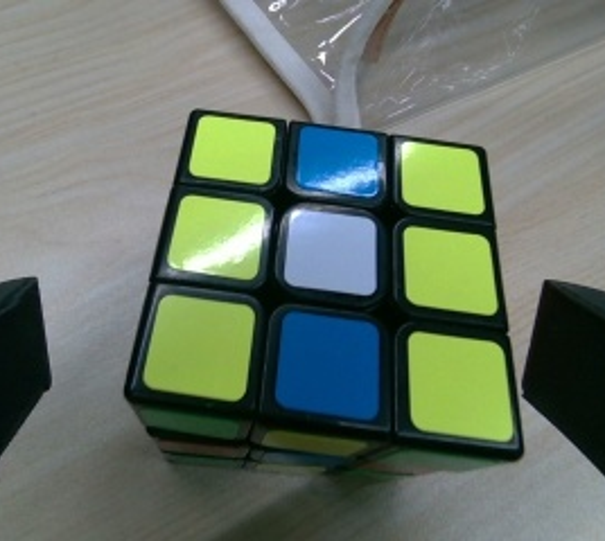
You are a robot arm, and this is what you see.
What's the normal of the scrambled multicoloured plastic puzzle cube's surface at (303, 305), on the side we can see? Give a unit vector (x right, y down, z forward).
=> [0.13, -0.45, -0.88]
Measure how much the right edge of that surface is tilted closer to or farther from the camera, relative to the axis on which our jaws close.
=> Farther from the camera by 1 degree.
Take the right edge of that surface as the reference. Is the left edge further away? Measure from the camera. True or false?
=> False.
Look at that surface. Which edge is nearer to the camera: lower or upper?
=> The lower edge.
